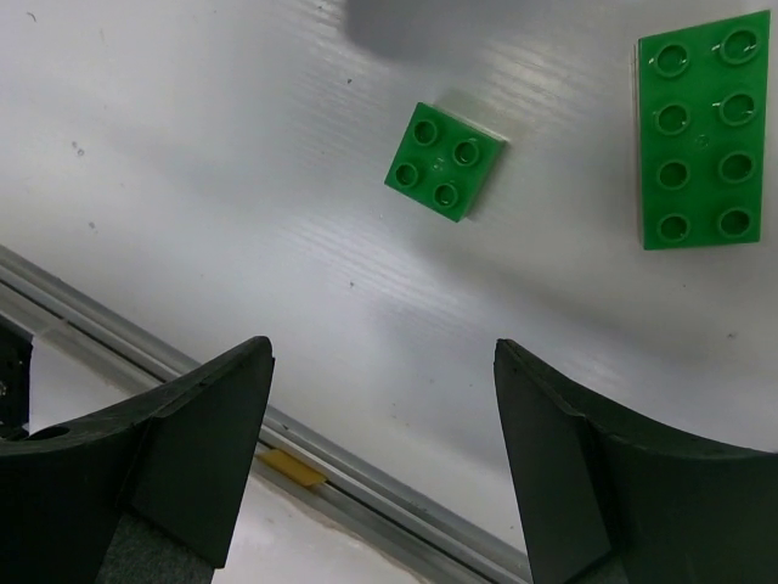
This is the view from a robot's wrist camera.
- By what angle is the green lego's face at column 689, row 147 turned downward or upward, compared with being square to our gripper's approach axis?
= upward by 33°
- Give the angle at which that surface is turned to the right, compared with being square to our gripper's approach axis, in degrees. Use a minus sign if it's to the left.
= -23
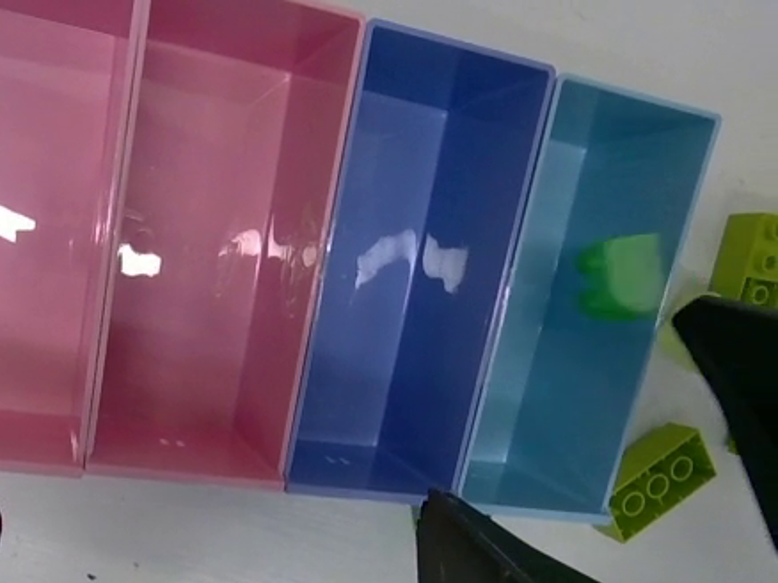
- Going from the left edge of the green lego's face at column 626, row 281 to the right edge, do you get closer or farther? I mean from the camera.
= closer
